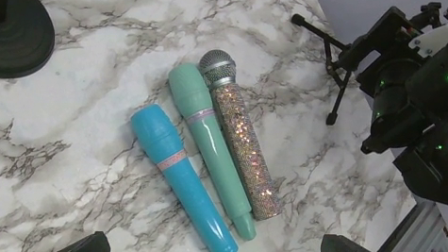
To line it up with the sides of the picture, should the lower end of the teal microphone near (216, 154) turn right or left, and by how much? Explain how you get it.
Ends: lower (251, 239); upper (179, 65)
Result: Turn it 22° left

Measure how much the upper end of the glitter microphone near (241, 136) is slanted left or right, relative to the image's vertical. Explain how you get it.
Ends: upper (211, 50); lower (270, 217)
Result: 19° left

